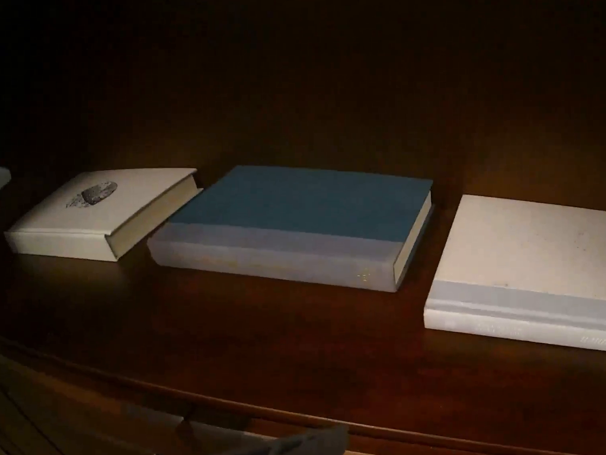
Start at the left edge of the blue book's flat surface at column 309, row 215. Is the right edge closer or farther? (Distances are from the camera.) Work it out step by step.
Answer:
Normal (right, down, forward): [-0.20, -0.85, -0.49]
Result: closer
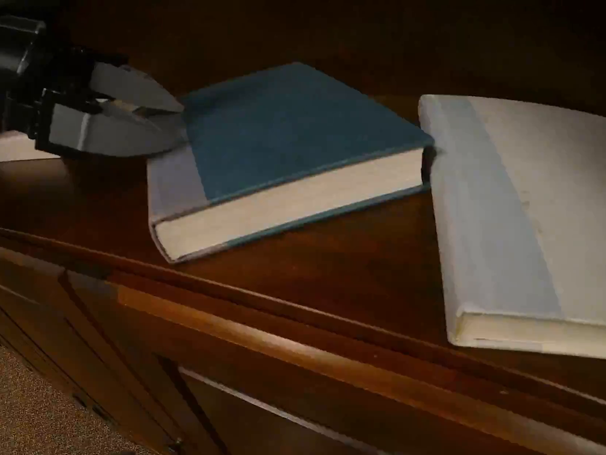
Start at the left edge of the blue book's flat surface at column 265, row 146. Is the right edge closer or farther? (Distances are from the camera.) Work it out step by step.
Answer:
Normal (right, down, forward): [-0.12, -0.82, -0.56]
Result: closer
